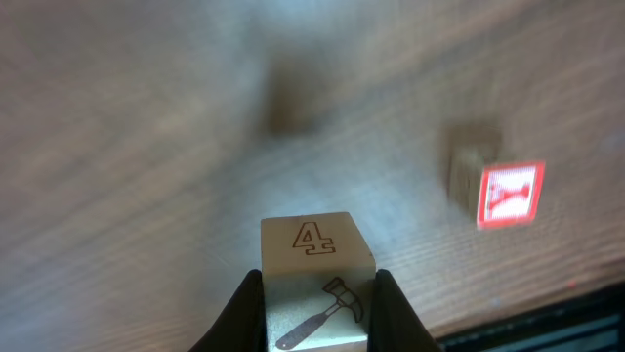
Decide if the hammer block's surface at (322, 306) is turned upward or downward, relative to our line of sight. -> Down.
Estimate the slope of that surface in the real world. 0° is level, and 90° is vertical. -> 6°.
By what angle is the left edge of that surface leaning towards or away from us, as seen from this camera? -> Towards by 8°.
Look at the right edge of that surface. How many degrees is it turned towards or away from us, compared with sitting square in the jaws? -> Away by 5°.
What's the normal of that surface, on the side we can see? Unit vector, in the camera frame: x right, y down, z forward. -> [0.08, 0.27, -0.96]
